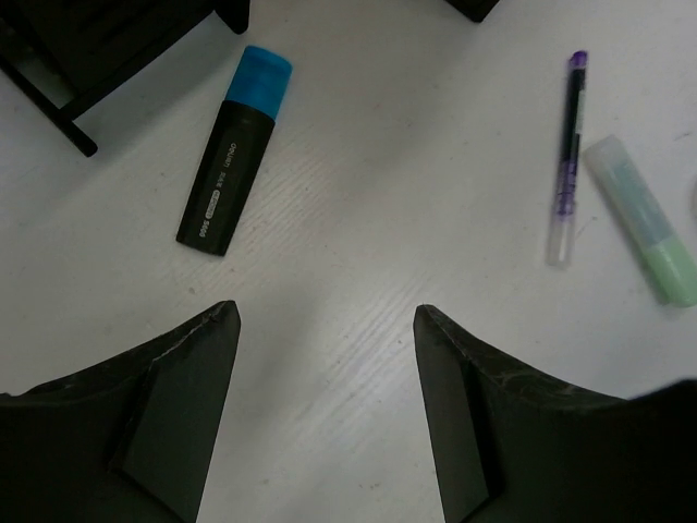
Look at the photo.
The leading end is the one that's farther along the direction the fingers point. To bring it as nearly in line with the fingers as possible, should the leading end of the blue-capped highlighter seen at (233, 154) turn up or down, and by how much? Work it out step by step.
Ends: upper (271, 51); lower (199, 250)
Axis, lower to upper (right, down, forward): x=0.30, y=-0.95, z=0.12
Fingers: x=0.00, y=-0.77, z=0.64
Result: turn it down by 33°
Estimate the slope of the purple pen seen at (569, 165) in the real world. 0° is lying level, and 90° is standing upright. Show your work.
Ends: upper (579, 52); lower (559, 267)
Axis, lower to upper (right, down, forward): x=0.16, y=-0.98, z=0.14
Up: x=0.26, y=-0.11, z=-0.96
Result: 1°
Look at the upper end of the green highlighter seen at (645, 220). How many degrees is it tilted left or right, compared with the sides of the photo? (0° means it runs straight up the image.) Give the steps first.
Ends: upper (599, 142); lower (695, 304)
Result: left by 31°
